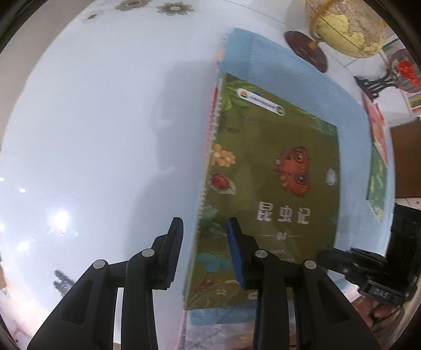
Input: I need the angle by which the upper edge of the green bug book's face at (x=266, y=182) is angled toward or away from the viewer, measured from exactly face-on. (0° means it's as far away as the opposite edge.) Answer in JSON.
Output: {"direction": "away", "degrees": 4}
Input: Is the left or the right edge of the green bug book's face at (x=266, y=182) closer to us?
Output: left
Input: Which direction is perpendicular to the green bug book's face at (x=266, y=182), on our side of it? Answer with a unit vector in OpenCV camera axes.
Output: [0.23, -0.10, -0.97]
